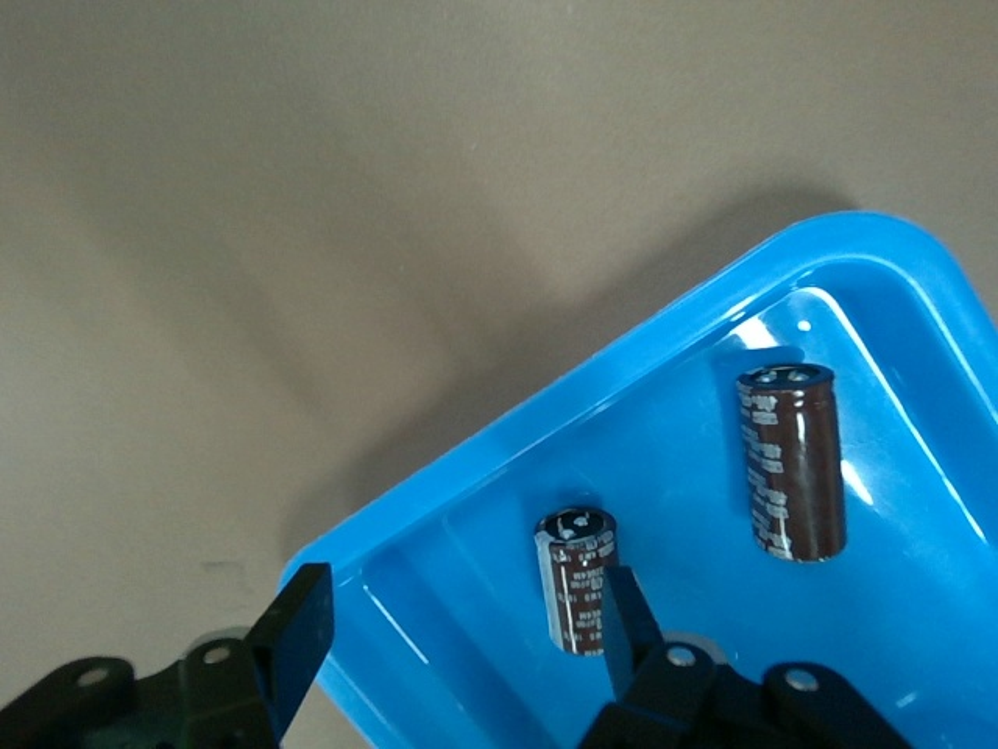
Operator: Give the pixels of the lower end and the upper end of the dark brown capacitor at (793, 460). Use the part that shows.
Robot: (801, 561) and (784, 364)
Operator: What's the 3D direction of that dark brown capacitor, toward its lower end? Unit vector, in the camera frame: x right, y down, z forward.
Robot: [0.21, 0.95, 0.25]
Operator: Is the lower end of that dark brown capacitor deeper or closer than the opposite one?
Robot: deeper
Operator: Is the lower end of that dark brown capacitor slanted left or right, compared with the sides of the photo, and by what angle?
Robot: 5 degrees right
